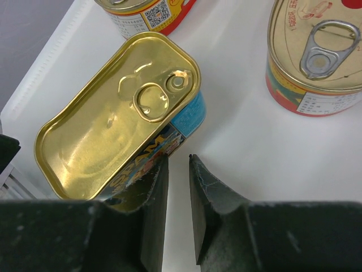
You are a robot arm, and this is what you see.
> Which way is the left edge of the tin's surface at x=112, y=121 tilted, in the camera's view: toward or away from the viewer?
Away from the viewer.
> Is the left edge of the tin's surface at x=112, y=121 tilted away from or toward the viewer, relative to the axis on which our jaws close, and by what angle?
14 degrees away from the viewer.
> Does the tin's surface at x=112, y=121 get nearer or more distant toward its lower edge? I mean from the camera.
Nearer.
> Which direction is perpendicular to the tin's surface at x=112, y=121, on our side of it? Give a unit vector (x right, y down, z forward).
[-0.24, -0.22, -0.94]
